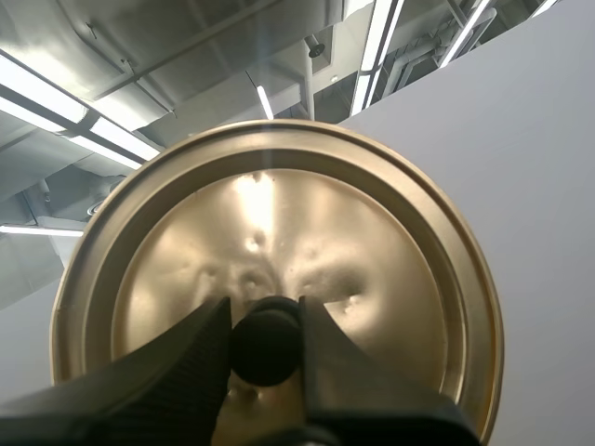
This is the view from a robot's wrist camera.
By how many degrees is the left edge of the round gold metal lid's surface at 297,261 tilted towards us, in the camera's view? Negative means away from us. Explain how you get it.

Normal (right, down, forward): x=-0.06, y=-0.10, z=-0.99
Result: -3

